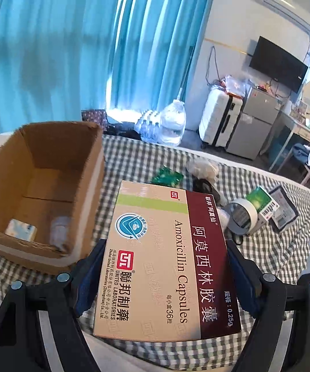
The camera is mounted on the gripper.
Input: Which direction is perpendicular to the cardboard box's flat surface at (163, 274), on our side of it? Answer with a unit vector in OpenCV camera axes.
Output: (0.17, -0.68, -0.71)
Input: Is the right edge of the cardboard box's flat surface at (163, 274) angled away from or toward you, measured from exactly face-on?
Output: Away from me.
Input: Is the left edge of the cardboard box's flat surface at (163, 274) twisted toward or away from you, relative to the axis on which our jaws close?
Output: Toward me.
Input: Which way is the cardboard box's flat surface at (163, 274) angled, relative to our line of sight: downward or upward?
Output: Upward.
